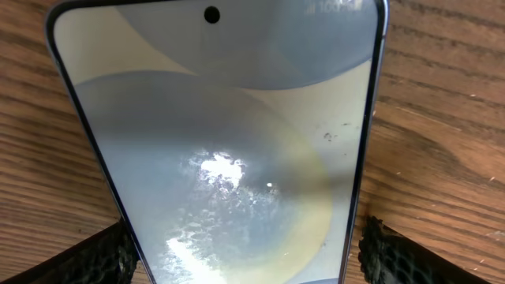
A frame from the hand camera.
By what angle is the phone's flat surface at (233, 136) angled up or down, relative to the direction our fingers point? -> Down by 1 degree.
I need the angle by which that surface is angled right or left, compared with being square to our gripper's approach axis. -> Right by 2 degrees.
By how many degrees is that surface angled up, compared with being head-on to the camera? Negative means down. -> -26
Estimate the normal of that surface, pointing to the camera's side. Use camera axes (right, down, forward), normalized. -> (0.03, 0.46, -0.89)
